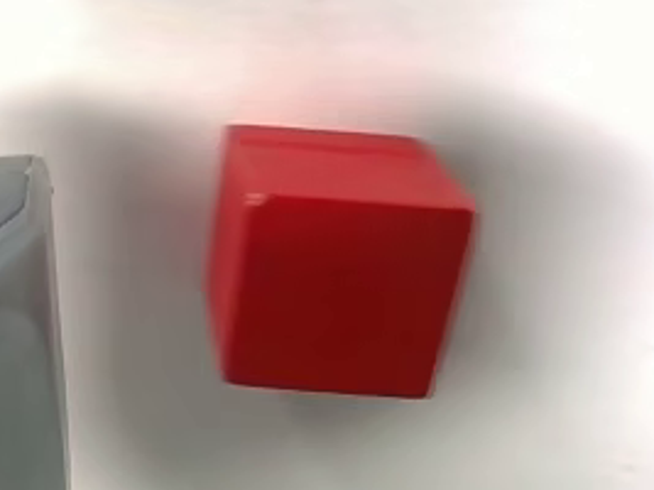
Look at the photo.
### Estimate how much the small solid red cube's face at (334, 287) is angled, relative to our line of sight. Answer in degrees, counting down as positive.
27

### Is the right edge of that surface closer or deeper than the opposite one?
Deeper

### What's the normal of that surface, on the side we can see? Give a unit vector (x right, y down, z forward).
x=0.21, y=0.40, z=-0.89

